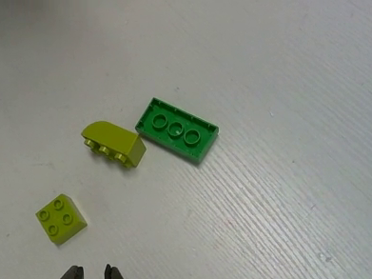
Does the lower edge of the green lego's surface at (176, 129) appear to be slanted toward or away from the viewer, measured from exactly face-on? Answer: Toward.
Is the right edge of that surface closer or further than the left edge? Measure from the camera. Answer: Closer.
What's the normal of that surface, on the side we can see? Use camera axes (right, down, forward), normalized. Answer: (-0.12, -0.38, -0.92)
